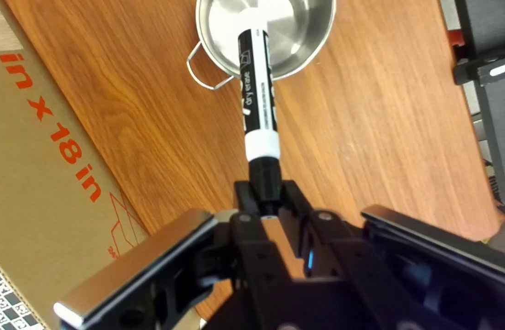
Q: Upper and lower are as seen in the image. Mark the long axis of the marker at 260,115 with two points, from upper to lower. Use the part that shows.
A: 250,7 and 270,215
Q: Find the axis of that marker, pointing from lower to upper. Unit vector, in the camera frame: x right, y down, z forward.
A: [-0.07, -0.93, 0.35]
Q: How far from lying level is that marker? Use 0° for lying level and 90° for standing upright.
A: 40°
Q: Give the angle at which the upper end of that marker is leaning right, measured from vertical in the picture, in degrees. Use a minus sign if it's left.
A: -5
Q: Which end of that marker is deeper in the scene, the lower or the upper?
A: the upper end
